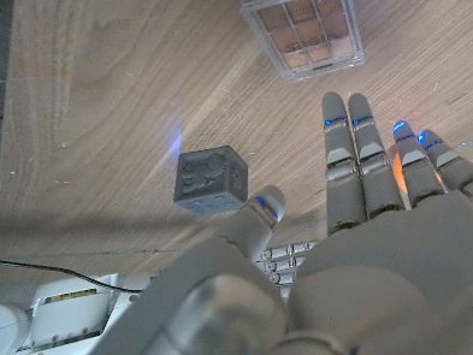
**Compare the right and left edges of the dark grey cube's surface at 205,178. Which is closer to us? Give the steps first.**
Normal (right, down, forward): (-0.38, -0.37, -0.85)
Result: The right edge

